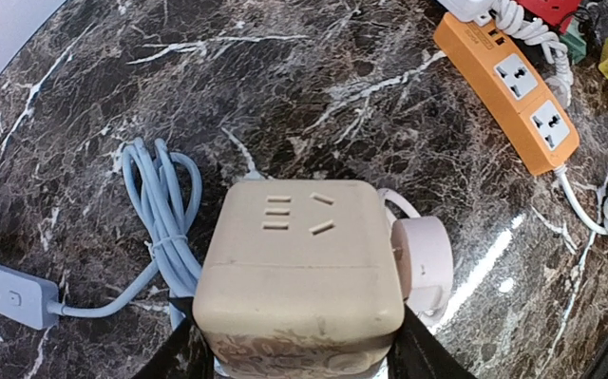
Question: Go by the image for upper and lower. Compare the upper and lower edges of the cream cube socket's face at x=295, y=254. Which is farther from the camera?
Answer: upper

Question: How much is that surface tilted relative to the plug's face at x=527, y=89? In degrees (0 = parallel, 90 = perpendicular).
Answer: 45 deg

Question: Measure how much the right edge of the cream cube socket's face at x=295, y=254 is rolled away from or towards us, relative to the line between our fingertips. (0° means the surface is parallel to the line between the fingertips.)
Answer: away by 1 deg

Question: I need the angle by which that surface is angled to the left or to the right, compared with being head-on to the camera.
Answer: left by 1 deg

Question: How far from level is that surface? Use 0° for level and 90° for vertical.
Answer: 44 deg

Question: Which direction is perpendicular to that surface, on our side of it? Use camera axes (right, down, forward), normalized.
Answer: [0.00, -0.79, -0.61]

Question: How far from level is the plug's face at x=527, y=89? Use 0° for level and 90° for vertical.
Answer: 1 deg

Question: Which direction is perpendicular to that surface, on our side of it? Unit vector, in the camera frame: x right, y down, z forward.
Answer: [-0.04, -0.13, -0.99]

